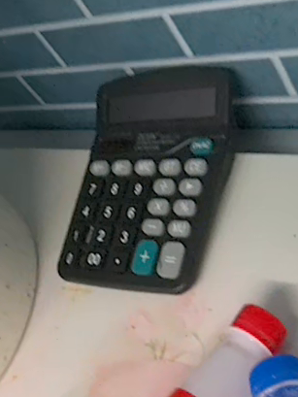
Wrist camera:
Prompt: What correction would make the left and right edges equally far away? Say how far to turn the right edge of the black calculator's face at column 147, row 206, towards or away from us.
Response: Turn it 37 degrees away from us.

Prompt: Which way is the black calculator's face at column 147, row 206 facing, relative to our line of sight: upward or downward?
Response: Up.

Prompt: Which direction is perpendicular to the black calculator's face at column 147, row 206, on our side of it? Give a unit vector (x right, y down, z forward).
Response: x=-0.55, y=-0.42, z=-0.72

